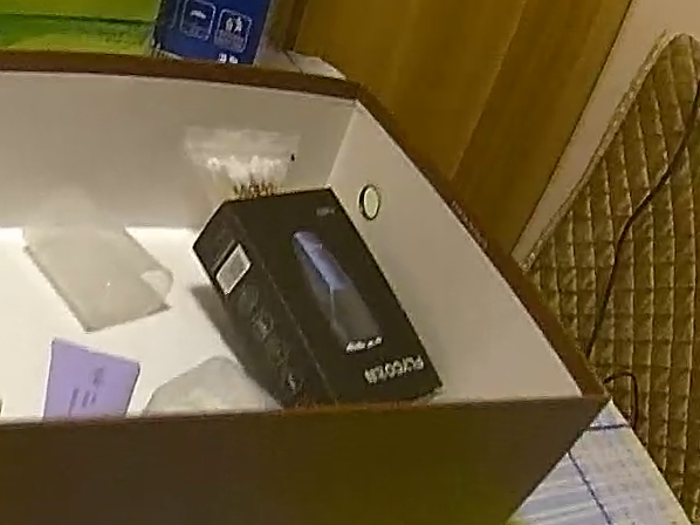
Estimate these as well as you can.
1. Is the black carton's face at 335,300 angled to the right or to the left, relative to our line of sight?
right
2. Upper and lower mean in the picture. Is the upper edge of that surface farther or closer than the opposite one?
farther
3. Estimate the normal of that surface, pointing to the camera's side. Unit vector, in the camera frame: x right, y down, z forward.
[0.52, -0.56, -0.64]
